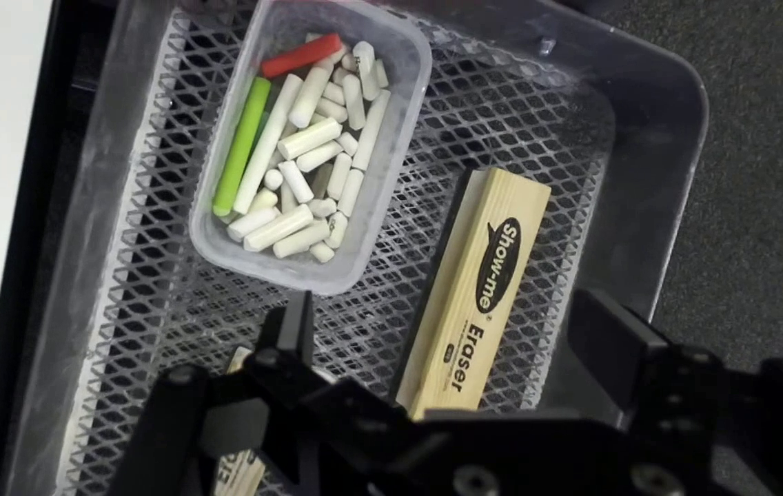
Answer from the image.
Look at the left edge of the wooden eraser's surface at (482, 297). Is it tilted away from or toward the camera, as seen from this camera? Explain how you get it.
Normal (right, down, forward): [0.26, 0.10, -0.96]
Result: Toward.
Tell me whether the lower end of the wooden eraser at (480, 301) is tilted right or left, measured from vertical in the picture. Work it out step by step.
Ends: lower (435, 427); upper (525, 176)
Result: Left.
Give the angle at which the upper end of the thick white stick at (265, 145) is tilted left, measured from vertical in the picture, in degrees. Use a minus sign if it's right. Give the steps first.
Ends: upper (294, 75); lower (238, 212)
Result: -22
